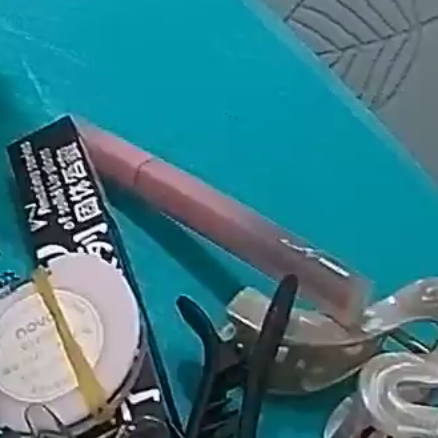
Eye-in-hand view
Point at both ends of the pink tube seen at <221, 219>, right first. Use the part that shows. <367, 309> and <70, 135>
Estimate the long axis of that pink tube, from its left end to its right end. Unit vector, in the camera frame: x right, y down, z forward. x=0.83, y=0.46, z=-0.33
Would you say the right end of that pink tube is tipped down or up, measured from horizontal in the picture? Down
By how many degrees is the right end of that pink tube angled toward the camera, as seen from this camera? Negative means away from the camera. 20
